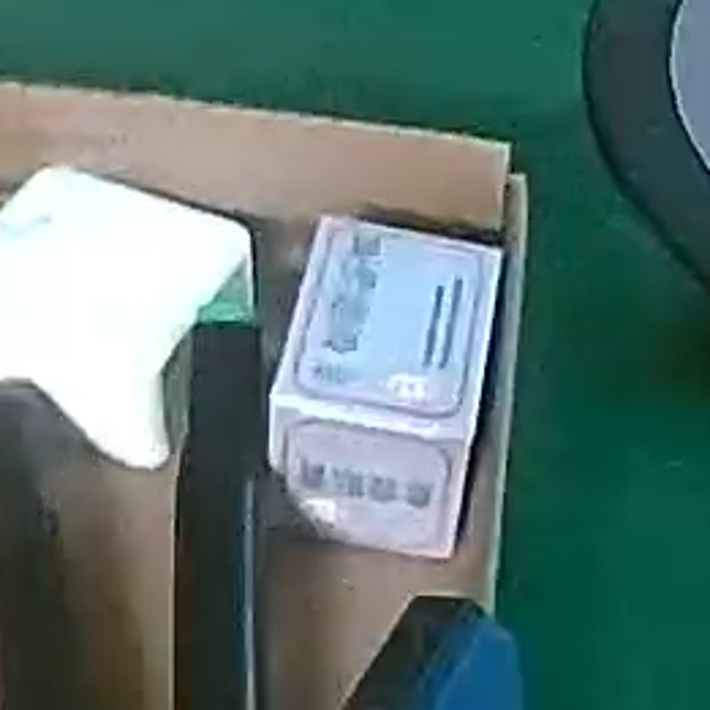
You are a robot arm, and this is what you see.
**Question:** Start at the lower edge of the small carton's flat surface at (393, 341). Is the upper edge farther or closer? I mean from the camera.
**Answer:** farther

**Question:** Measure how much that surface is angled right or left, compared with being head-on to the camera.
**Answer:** left by 7 deg

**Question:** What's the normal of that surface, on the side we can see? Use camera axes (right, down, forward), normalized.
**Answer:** (-0.10, -0.68, -0.73)

